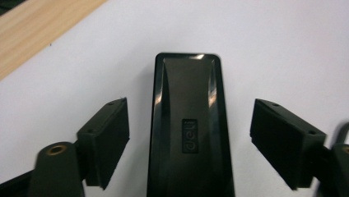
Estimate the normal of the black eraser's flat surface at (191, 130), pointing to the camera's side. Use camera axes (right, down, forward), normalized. [0.03, -0.38, -0.93]
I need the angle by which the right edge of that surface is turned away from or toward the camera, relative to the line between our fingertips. 2° away from the camera
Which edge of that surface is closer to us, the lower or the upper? the lower edge
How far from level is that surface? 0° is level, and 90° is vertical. 0°
